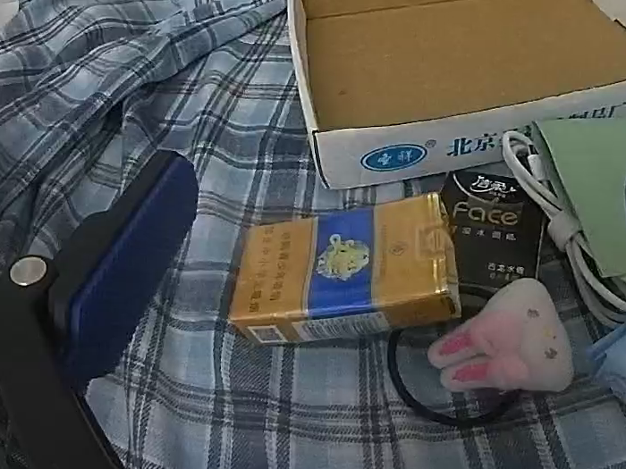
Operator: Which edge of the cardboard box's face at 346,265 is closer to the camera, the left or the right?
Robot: the right edge
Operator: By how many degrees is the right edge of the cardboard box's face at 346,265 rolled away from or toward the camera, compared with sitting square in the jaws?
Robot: toward the camera by 15°
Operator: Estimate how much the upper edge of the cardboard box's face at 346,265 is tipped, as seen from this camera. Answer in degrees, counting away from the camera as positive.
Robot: 40
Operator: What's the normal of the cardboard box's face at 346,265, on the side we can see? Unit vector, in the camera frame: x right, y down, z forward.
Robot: (-0.35, -0.65, -0.67)
